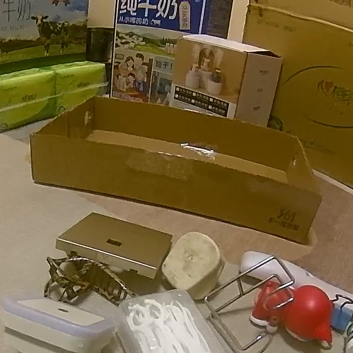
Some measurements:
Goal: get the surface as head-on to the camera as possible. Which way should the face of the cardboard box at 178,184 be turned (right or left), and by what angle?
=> turn it right by 10 degrees
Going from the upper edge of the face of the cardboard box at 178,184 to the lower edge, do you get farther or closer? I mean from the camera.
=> farther
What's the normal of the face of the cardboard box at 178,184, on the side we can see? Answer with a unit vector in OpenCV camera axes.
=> [-0.16, 0.43, -0.89]
